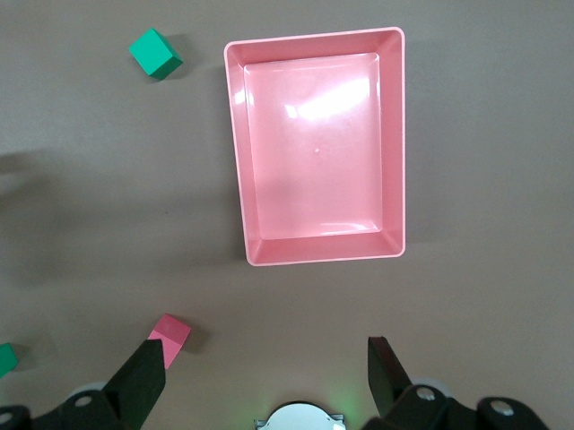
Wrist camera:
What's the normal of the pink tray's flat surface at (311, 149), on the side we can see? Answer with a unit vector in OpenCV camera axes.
x=-0.04, y=0.25, z=-0.97
